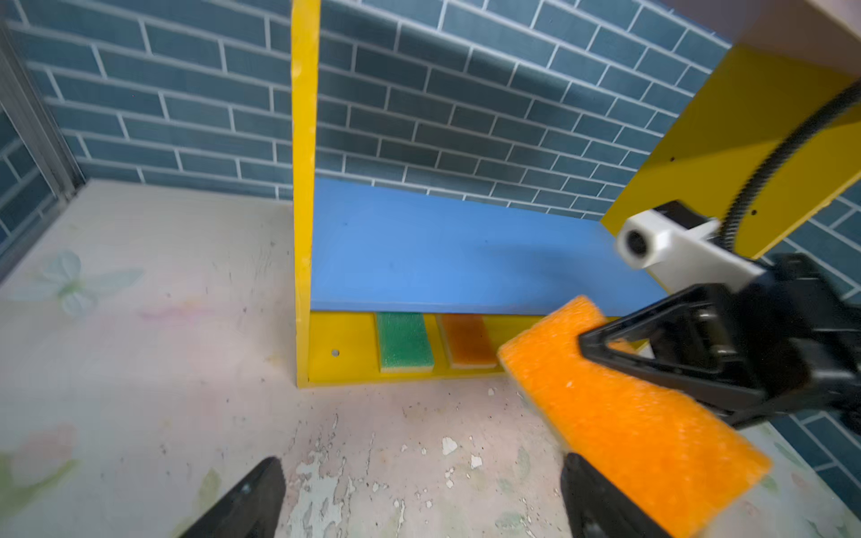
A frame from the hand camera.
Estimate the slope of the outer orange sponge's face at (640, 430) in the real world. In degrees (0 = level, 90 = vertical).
30°
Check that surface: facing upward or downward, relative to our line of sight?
Upward
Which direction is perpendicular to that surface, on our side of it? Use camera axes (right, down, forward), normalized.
[-0.21, -0.62, -0.76]
